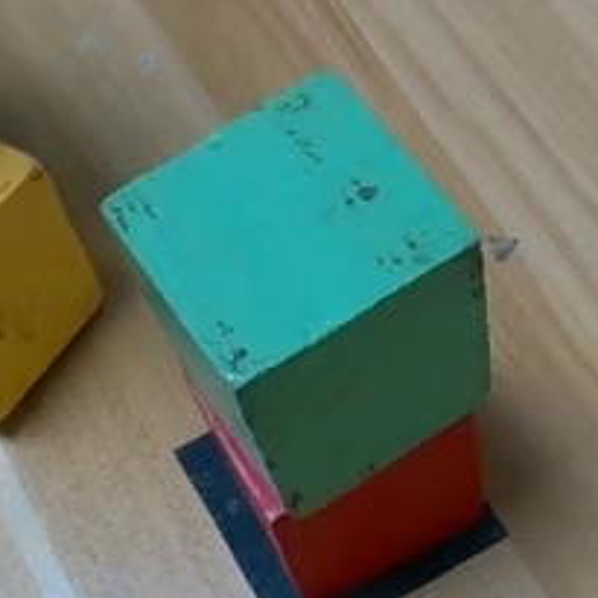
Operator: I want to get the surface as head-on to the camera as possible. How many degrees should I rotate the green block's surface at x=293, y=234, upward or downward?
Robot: Turn it down by 42°
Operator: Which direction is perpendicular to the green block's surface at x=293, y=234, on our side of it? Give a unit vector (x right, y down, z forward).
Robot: [-0.20, -0.62, -0.76]
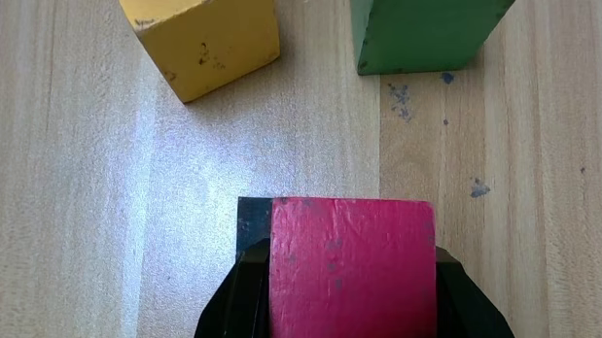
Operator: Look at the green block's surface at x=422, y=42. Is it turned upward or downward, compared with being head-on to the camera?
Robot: Down
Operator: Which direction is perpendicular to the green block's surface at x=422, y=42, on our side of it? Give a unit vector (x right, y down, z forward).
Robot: [0.05, 0.92, -0.39]
